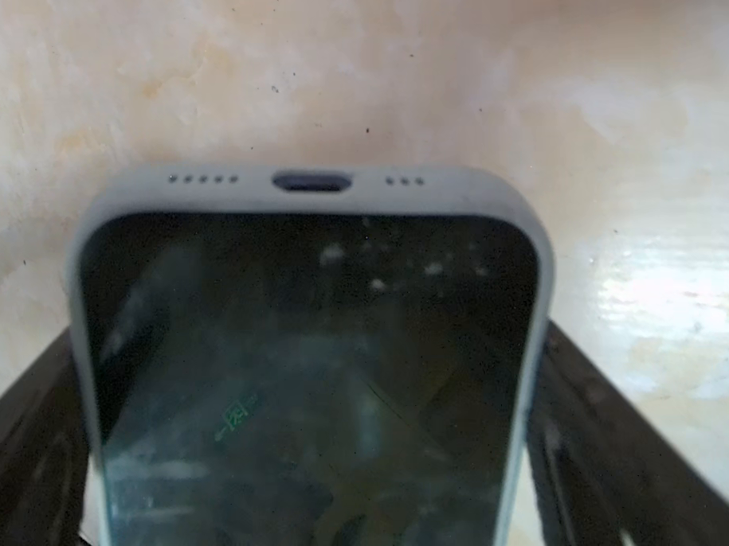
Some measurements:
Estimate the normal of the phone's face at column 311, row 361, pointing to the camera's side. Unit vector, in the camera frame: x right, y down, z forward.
x=0.13, y=0.63, z=-0.76
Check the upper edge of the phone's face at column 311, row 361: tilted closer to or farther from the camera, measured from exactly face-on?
closer
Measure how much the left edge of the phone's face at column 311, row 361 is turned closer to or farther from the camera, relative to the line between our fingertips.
closer by 2°
